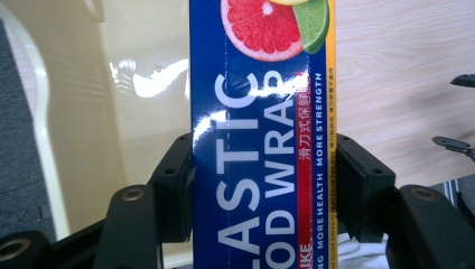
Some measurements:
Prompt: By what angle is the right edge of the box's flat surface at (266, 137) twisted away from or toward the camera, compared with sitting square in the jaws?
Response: Away by 3°.

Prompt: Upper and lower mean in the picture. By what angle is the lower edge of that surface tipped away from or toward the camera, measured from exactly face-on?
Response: 0°.

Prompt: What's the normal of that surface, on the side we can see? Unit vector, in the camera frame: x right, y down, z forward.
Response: [0.04, -0.01, -1.00]

